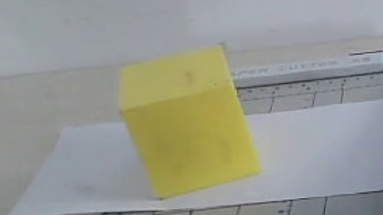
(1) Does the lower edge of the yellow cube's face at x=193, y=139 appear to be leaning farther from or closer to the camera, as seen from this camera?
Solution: Farther
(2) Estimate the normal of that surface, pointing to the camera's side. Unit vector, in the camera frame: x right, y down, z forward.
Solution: [0.07, 0.42, -0.91]
